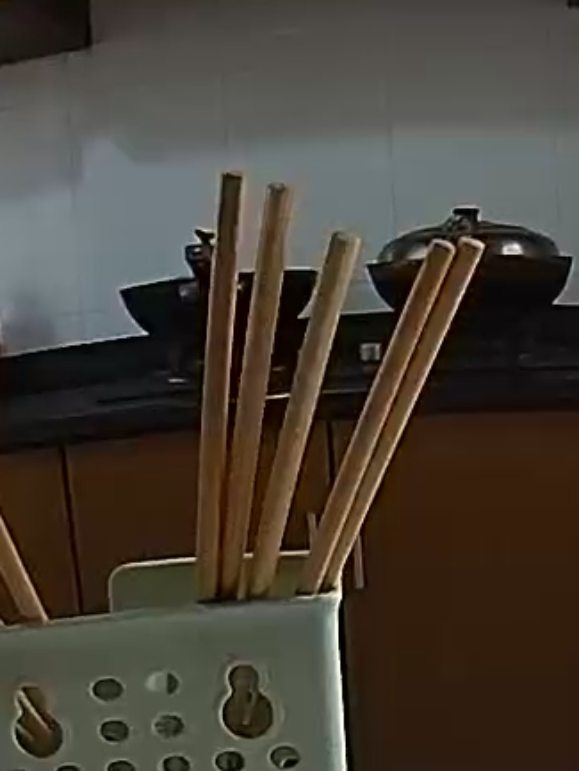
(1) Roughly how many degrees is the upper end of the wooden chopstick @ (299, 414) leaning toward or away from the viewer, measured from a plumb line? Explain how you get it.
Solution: Ends: upper (349, 233); lower (253, 597)
Axis, lower to upper (right, down, forward): x=0.21, y=-0.88, z=-0.42
Up: x=-0.07, y=-1.00, z=-0.05
Result: toward the viewer by 23°
